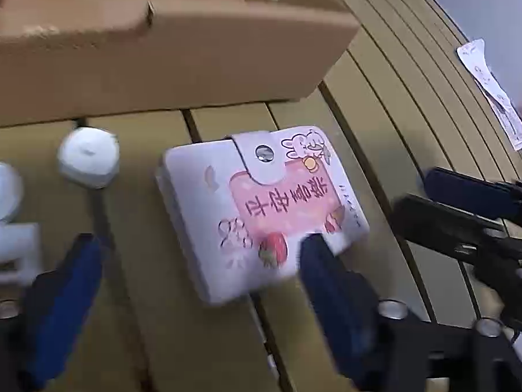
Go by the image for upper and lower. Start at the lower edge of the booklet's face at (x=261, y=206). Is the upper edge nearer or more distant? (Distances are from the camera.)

more distant

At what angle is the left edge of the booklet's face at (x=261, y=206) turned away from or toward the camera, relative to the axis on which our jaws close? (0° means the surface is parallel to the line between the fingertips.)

toward the camera by 19°

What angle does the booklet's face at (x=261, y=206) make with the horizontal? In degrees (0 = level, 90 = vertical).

5°

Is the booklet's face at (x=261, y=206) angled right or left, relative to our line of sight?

right

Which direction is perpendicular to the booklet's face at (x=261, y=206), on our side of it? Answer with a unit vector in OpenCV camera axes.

x=0.48, y=-0.33, z=-0.81

